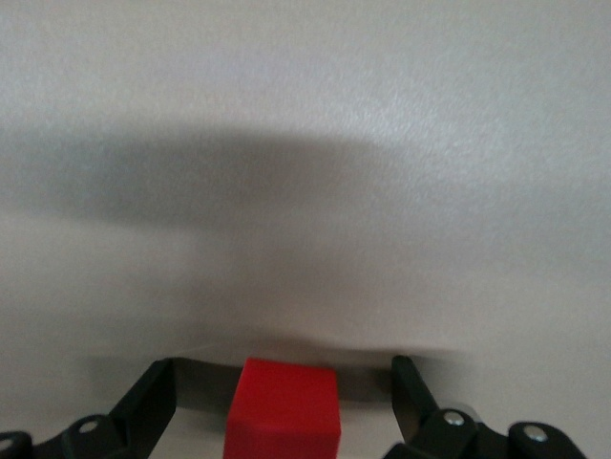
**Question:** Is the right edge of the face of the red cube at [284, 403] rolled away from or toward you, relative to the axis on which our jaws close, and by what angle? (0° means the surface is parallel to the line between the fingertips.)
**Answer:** away by 8°

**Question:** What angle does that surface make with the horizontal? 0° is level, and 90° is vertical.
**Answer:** 80°

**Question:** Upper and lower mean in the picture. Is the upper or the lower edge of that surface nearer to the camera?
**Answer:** lower

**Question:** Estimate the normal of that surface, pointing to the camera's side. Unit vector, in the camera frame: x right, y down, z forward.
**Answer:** (0.13, -0.92, -0.37)

